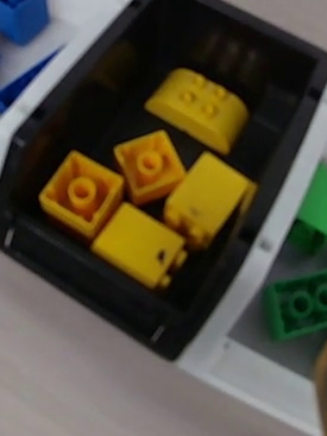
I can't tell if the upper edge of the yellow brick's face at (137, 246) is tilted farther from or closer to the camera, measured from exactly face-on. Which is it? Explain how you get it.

Normal (right, down, forward): x=0.10, y=-0.35, z=-0.93
Result: Farther from the camera

